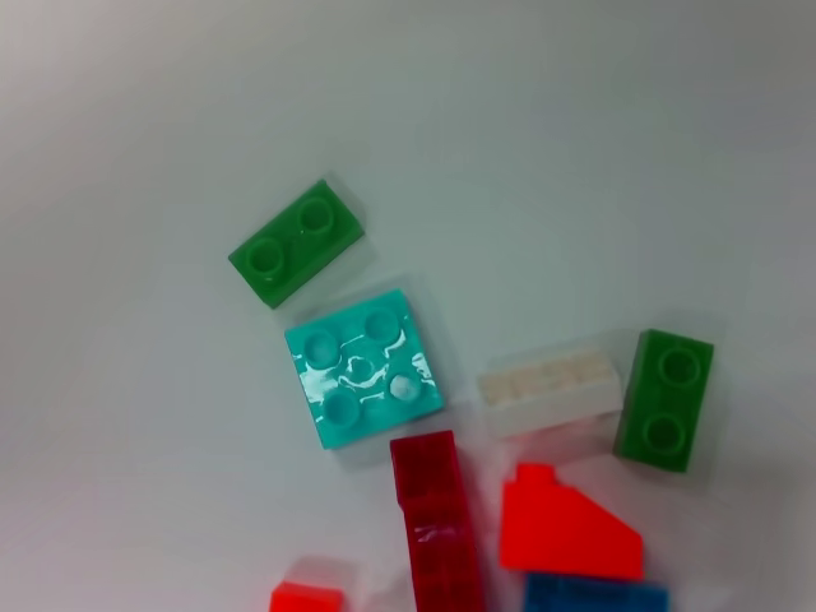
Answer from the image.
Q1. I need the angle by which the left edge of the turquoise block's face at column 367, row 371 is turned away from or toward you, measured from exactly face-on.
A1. 6 deg away

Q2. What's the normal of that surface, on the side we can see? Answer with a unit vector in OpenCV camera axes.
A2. x=-0.05, y=-0.17, z=-0.98

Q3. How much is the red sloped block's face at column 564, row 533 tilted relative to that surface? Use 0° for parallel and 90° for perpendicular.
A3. 2 deg

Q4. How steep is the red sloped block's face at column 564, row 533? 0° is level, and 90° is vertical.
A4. 1 deg

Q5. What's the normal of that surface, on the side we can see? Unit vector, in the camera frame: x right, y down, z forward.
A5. x=-0.06, y=-0.13, z=-0.99

